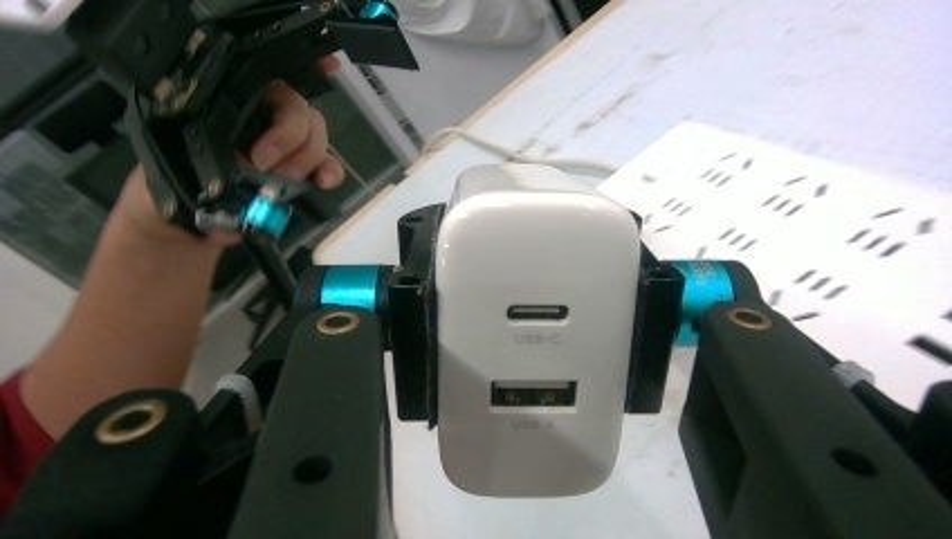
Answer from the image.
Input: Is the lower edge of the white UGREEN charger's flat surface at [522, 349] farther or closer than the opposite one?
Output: Farther.
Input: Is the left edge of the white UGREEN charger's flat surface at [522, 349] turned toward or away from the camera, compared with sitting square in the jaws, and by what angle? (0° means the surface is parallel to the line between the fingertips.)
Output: Away by 2°.
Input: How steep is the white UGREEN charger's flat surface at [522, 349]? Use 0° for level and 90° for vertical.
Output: 69°.
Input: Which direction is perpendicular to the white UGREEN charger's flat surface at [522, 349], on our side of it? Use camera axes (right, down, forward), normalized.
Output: [-0.02, 0.26, -0.96]
